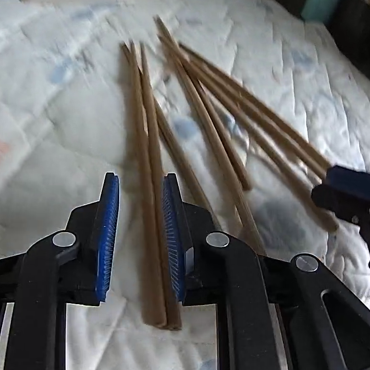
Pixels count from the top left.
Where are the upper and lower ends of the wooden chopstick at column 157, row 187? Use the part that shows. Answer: column 142, row 43 and column 170, row 330
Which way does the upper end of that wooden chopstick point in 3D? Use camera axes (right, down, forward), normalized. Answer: [-0.14, -0.85, 0.51]
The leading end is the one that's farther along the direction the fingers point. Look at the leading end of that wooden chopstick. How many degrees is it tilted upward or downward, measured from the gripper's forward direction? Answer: up by 28 deg
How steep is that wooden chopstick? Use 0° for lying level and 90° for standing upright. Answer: 0 deg
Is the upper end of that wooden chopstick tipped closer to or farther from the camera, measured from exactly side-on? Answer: farther
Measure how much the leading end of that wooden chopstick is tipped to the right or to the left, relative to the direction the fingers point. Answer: left by 3 deg
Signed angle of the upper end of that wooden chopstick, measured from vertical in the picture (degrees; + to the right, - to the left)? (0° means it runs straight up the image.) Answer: -6
